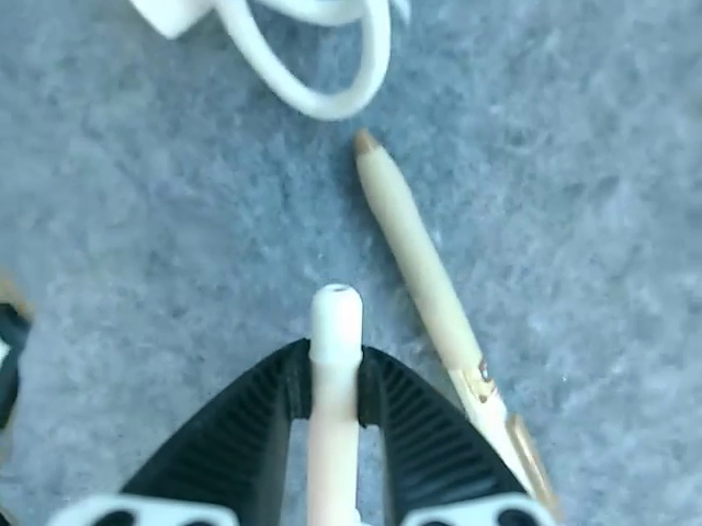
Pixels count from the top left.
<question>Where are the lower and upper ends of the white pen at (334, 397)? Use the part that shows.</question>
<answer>(333, 525) and (334, 284)</answer>
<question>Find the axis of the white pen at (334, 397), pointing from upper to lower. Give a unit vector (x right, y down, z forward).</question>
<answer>x=-0.01, y=0.98, z=0.19</answer>
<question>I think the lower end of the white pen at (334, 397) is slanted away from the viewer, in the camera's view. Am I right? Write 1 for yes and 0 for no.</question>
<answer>1</answer>
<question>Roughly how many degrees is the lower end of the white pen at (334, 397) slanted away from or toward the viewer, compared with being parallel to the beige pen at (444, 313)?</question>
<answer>6 deg away</answer>
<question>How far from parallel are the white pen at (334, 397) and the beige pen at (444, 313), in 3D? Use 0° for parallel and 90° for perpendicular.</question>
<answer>27 deg</answer>
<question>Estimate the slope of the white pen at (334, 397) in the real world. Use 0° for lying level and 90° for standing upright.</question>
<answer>2 deg</answer>
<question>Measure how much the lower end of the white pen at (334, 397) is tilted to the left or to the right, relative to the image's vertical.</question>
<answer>0 deg</answer>
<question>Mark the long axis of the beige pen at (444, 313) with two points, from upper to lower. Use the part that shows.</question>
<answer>(355, 133) and (546, 522)</answer>
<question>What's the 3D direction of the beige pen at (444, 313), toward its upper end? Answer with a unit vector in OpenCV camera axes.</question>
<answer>x=-0.45, y=-0.88, z=-0.14</answer>
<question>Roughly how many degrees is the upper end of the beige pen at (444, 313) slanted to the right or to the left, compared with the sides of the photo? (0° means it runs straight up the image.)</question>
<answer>26 deg left</answer>
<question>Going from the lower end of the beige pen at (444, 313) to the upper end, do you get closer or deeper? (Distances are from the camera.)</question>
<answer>closer</answer>
